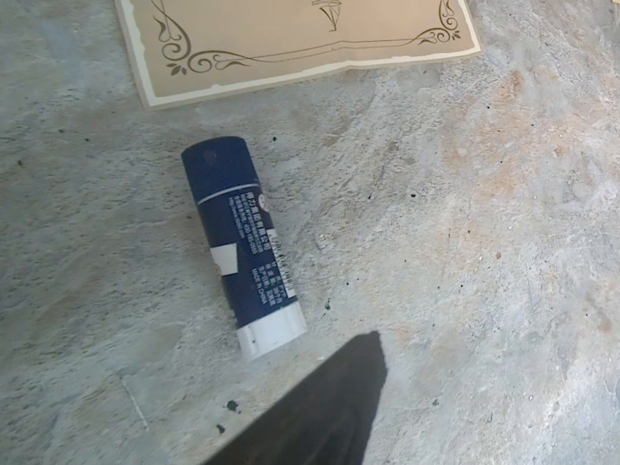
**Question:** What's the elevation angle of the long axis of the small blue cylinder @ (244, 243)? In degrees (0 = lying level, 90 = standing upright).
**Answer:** 0 degrees

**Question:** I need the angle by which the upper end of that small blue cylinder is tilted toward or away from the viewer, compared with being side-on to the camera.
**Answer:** away by 8 degrees

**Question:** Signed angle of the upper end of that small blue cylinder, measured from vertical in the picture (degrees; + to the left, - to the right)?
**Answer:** 16

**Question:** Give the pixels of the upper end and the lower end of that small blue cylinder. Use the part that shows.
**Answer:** (215, 138) and (274, 348)

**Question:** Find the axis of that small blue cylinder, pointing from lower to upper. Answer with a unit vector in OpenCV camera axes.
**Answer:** [-0.31, -0.94, 0.11]

